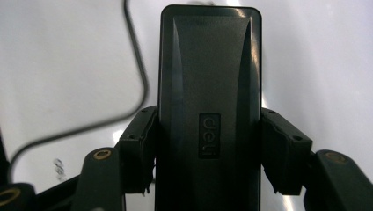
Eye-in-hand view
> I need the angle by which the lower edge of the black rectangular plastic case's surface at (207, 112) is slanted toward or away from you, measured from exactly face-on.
1 deg toward me
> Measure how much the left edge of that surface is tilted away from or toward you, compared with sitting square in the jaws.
2 deg away from me
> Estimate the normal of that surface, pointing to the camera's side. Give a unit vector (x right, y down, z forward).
x=-0.03, y=-0.06, z=-1.00
